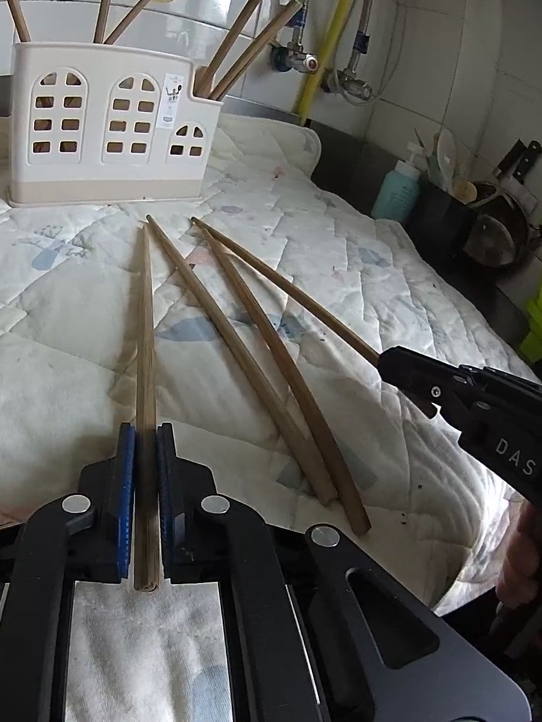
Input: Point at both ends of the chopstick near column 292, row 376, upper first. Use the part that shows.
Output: column 201, row 226 and column 365, row 533
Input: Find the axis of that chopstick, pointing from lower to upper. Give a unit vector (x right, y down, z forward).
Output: (-0.39, -0.72, 0.57)
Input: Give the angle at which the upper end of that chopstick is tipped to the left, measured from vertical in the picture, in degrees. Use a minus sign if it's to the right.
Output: 28
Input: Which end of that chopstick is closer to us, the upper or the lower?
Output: Lower.
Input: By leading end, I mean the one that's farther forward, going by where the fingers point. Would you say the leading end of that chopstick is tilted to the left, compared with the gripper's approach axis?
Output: Yes.
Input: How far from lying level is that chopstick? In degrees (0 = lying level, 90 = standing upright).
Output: 0 degrees.
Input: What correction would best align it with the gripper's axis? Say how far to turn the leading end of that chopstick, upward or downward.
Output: Turn it 29 degrees down.
